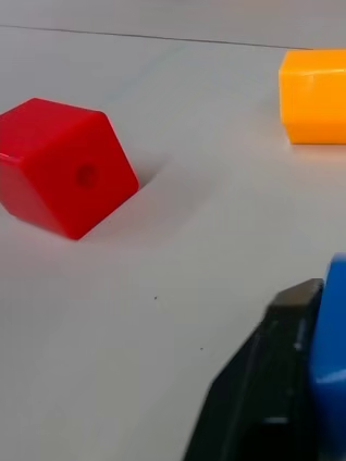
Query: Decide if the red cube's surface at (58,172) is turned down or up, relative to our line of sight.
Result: down
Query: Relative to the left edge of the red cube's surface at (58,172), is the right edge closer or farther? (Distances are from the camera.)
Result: farther
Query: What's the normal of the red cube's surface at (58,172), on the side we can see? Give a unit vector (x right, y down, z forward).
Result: [0.71, 0.25, -0.65]
